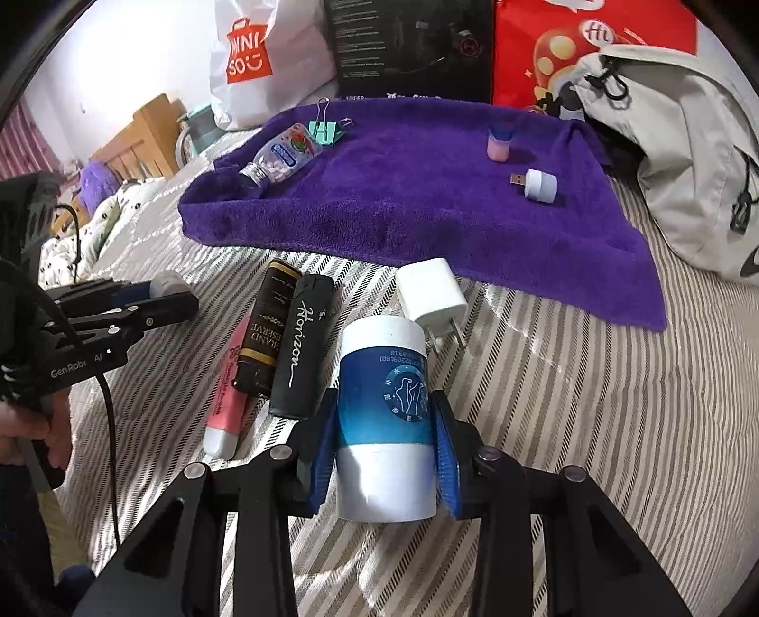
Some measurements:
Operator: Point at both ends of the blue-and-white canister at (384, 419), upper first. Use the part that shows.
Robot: (382, 315) and (387, 522)
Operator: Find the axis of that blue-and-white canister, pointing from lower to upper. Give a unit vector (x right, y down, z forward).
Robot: (-0.02, -0.87, 0.49)
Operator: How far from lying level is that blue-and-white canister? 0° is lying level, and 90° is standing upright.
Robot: 4 degrees
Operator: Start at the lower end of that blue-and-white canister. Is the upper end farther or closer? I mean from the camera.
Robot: farther
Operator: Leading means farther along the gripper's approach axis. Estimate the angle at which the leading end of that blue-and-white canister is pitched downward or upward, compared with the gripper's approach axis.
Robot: up by 48 degrees
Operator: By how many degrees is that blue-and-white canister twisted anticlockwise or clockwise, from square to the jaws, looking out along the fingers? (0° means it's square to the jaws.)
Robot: anticlockwise by 2 degrees
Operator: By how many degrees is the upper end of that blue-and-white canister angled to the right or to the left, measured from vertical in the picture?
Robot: left by 2 degrees
